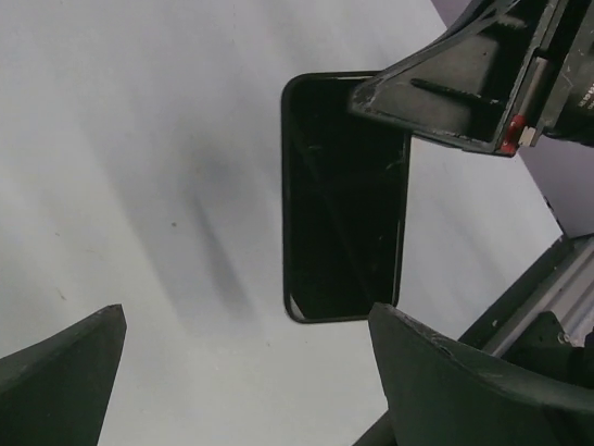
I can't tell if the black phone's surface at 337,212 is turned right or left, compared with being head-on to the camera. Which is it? right
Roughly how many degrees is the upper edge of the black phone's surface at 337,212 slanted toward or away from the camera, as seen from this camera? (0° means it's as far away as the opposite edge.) toward the camera by 10°
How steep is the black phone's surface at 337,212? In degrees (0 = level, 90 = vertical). 36°
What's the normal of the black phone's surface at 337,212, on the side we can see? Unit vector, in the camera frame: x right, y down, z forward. x=0.19, y=0.19, z=-0.96
